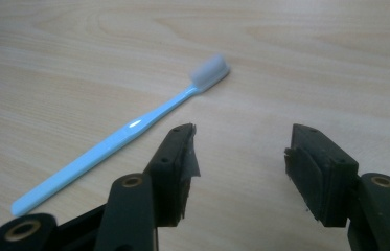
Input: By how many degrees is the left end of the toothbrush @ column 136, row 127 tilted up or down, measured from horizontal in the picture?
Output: down by 35 degrees
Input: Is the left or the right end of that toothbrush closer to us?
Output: right
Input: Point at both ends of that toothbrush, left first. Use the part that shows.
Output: column 11, row 213 and column 227, row 64
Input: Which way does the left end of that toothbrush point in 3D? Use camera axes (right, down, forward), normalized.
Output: (-0.82, 0.57, 0.09)
